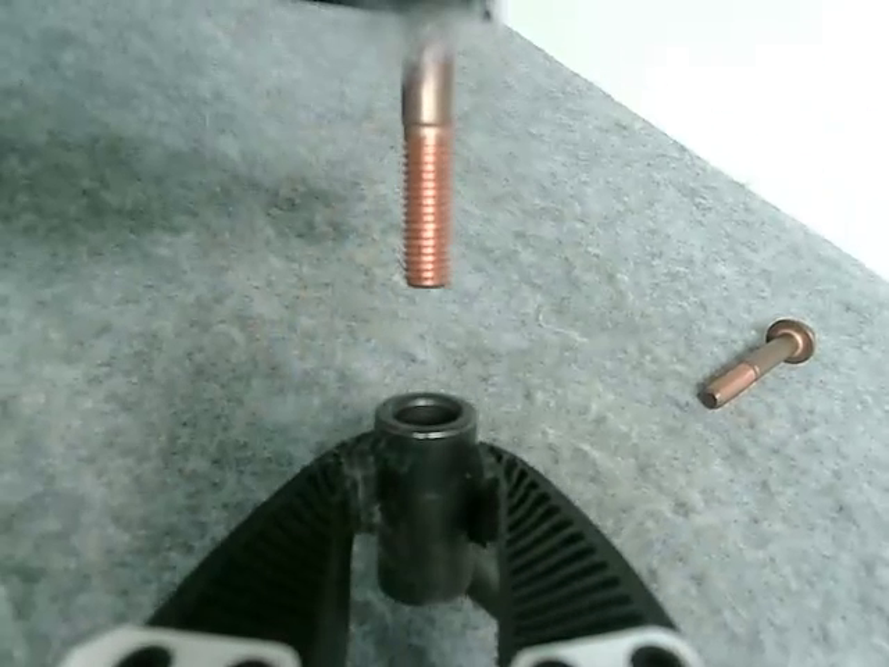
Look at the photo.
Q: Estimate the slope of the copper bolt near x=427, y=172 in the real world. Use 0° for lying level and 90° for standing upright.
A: 60°
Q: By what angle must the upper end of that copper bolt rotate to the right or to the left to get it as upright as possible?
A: turn it to the right by 20°
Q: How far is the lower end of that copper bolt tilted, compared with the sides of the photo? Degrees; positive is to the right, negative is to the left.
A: 0
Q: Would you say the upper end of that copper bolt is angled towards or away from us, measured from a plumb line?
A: away from us
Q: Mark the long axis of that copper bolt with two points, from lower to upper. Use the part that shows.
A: x=427, y=287 and x=428, y=44
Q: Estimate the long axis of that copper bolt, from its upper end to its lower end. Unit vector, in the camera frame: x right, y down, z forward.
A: (-0.01, 0.95, 0.31)
